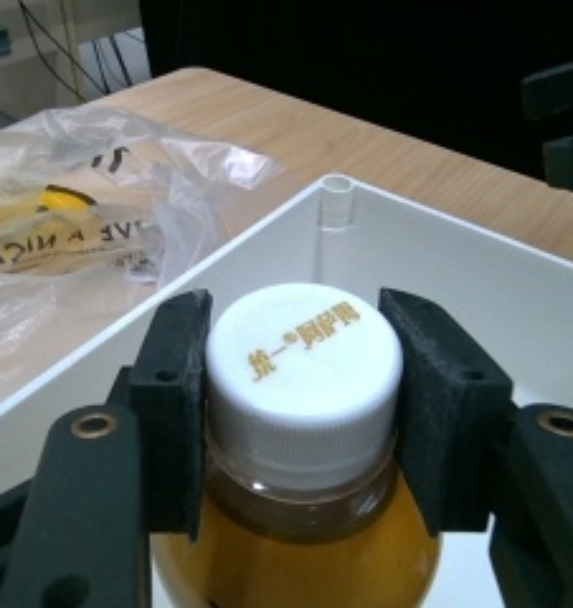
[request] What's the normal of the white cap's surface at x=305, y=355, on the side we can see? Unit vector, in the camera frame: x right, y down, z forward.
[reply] (0.04, -0.80, -0.59)
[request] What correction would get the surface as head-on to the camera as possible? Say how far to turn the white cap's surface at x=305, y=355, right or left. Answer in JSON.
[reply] {"turn": "left", "degrees": 6}
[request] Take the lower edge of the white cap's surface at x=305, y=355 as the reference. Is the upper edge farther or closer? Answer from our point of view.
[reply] farther
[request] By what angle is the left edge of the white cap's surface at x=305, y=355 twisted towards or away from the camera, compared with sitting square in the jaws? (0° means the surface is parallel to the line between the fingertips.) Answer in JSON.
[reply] {"direction": "away", "degrees": 1}
